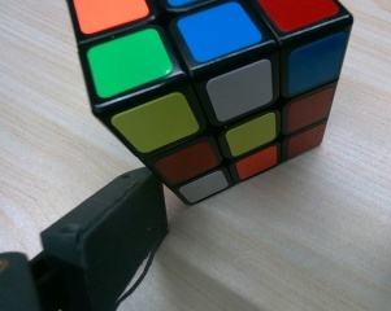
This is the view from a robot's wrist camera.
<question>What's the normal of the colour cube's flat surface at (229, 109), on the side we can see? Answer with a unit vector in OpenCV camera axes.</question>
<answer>x=0.31, y=0.78, z=-0.54</answer>
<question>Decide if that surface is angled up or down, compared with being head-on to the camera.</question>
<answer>Down</answer>
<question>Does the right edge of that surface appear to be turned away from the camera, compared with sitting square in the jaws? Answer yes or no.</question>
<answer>Yes</answer>
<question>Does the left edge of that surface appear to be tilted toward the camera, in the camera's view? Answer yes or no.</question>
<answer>Yes</answer>
